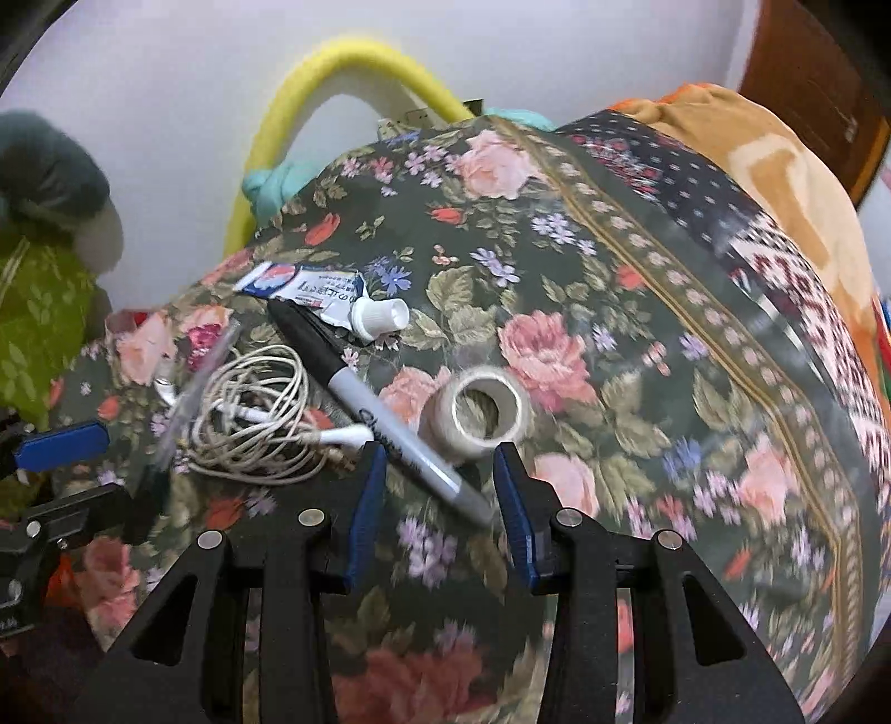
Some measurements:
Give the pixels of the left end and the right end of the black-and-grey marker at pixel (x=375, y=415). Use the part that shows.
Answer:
(x=268, y=301) and (x=489, y=521)
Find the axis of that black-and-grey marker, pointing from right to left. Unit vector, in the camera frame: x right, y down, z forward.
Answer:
(-0.73, -0.68, 0.11)
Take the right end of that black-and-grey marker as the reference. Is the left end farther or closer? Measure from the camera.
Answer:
farther
